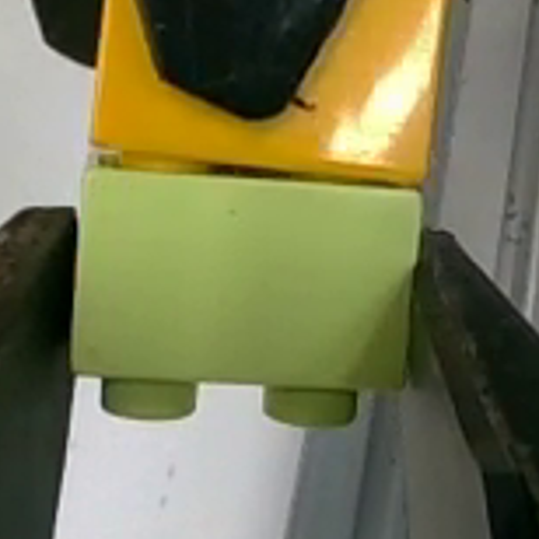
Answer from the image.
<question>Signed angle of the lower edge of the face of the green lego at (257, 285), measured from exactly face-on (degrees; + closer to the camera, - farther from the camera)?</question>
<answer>-11</answer>
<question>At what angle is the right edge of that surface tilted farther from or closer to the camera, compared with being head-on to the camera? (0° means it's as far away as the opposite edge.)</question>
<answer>7° farther</answer>
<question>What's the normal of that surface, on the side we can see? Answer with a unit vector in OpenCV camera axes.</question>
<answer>(0.12, 0.18, -0.98)</answer>
